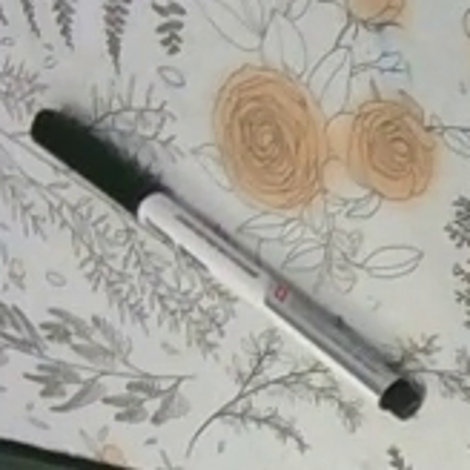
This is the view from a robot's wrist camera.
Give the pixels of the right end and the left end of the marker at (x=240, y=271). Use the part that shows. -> (x=419, y=407) and (x=35, y=115)
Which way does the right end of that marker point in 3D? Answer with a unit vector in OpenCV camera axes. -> x=0.66, y=0.53, z=-0.54
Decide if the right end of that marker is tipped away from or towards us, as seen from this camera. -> Towards
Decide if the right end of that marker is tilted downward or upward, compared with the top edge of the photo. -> Down
